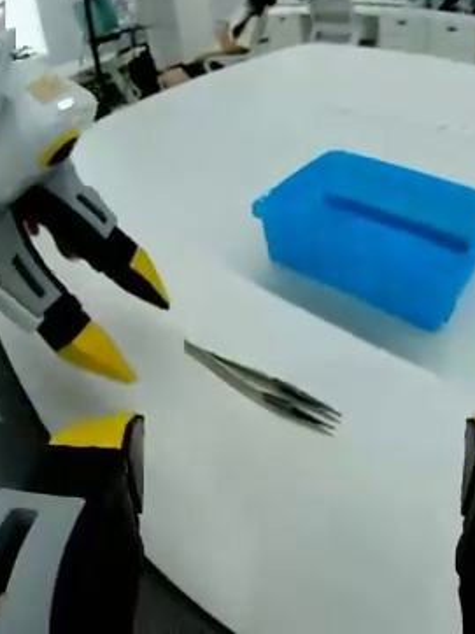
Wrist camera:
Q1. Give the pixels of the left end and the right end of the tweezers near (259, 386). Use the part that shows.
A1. (182, 345) and (339, 423)

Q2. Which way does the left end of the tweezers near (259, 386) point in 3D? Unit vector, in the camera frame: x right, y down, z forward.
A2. x=-0.79, y=-0.35, z=0.51

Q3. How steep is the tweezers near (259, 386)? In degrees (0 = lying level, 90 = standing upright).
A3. 1°

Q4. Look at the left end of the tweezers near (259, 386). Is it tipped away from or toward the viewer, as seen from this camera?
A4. away from the viewer

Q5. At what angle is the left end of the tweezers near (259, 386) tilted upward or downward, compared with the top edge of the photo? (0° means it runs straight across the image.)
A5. upward by 26°

